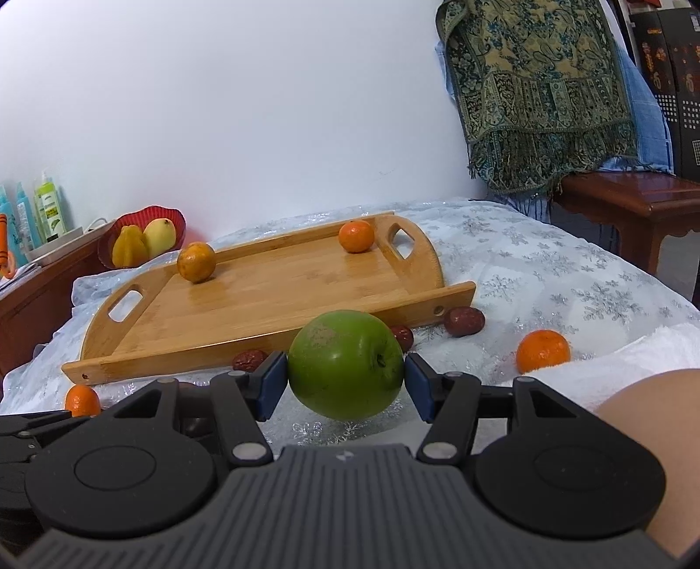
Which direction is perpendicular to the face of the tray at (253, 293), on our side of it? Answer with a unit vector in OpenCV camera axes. x=-0.18, y=-0.88, z=-0.45
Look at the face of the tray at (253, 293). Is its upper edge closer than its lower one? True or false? False.
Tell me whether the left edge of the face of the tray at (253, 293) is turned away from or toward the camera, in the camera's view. Away.
